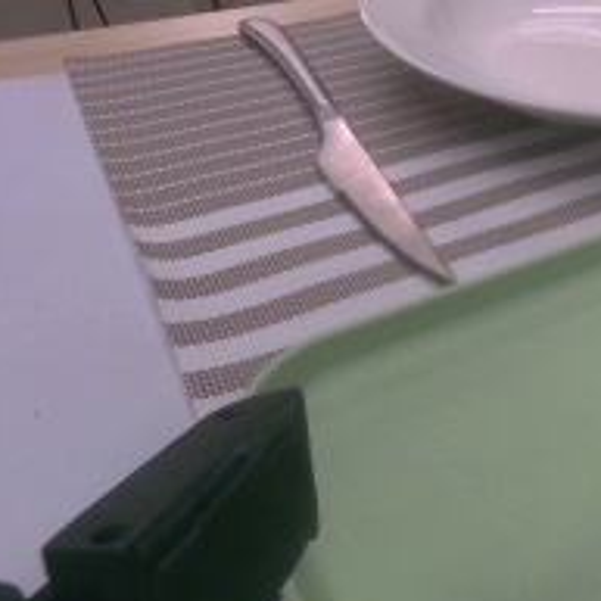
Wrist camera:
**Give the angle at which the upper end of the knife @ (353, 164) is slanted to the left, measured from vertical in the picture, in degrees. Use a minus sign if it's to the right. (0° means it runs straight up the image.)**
33

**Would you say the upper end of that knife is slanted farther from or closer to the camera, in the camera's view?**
Farther from the camera

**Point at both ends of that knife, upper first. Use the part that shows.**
(256, 12) and (435, 293)

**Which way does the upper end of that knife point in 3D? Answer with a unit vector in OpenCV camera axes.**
(-0.26, -0.62, 0.74)

